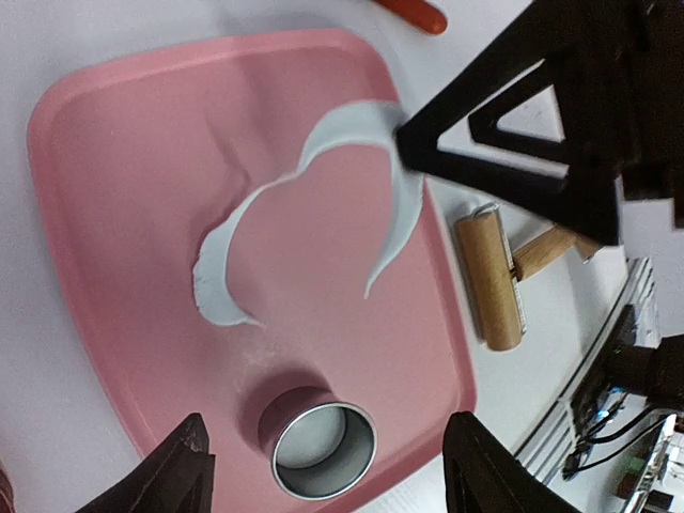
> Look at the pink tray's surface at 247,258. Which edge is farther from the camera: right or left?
The right edge
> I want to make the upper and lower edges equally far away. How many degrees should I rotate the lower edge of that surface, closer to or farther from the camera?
0°
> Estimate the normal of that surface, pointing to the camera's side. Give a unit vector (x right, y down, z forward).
[0.45, -0.01, -0.89]
